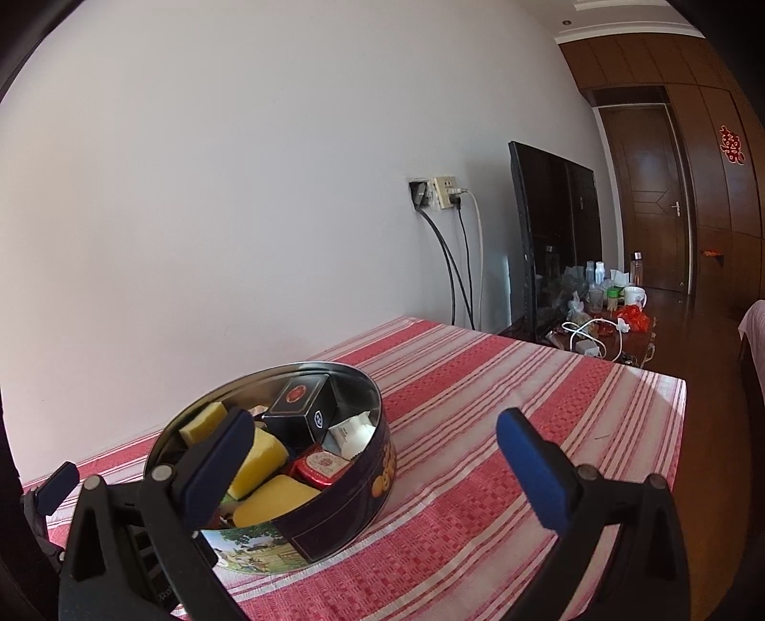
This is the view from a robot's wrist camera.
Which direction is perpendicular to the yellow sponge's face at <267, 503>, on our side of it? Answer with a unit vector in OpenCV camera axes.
x=-0.12, y=-0.93, z=-0.34
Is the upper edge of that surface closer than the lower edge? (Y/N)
N
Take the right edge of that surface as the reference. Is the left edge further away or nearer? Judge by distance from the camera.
further away
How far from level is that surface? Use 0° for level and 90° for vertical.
6 degrees
